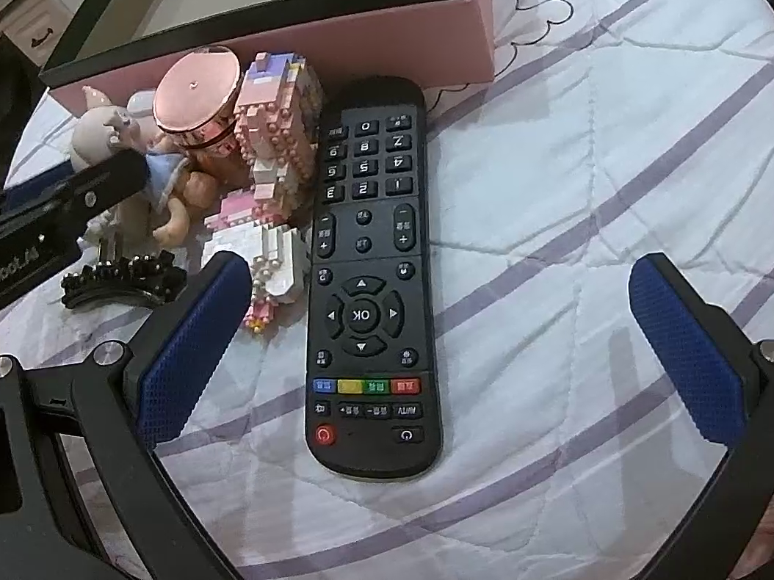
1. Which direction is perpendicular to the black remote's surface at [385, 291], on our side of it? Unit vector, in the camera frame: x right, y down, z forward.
[-0.33, -0.22, -0.92]
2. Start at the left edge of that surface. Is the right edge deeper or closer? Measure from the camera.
Closer.
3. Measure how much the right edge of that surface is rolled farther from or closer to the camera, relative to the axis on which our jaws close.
Closer by 14°.
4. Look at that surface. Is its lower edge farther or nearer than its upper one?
Nearer.
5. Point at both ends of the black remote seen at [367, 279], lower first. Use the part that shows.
[377, 478] and [368, 77]
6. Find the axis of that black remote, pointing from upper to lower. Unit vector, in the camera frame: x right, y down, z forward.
[0.03, 0.97, -0.24]
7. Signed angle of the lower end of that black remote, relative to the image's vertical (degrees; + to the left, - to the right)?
-1
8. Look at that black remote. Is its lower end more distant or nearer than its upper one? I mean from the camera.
Nearer.
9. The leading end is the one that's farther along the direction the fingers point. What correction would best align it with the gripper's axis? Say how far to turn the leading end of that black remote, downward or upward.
Turn it down by 42°.
